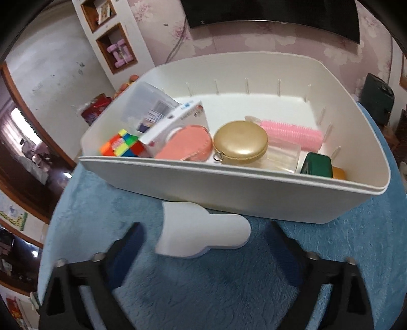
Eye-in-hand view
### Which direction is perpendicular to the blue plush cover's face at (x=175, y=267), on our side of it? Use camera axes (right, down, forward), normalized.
x=-0.24, y=-0.60, z=-0.76

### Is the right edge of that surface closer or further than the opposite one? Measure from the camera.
Closer.

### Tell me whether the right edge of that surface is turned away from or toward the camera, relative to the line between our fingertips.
Toward the camera.

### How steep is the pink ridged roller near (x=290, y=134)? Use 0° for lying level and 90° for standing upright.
5°.

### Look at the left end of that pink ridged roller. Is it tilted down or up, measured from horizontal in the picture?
Up.

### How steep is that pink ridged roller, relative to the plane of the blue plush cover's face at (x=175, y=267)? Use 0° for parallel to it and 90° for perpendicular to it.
5°.

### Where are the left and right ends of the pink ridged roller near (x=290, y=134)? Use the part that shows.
(x=258, y=125) and (x=322, y=144)

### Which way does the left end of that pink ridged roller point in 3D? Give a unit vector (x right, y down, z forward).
x=-0.90, y=-0.24, z=0.36

